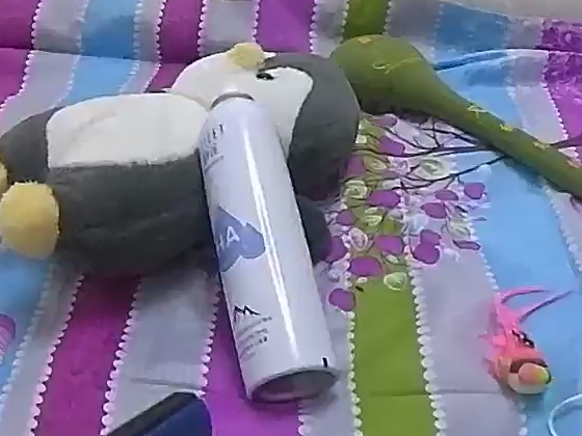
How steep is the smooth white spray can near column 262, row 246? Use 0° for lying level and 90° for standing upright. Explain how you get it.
Ends: upper column 230, row 88; lower column 299, row 404
Axis, lower to upper (right, down, forward): [-0.20, -0.83, 0.52]
Up: [-0.03, -0.79, -0.61]
Result: 21 degrees
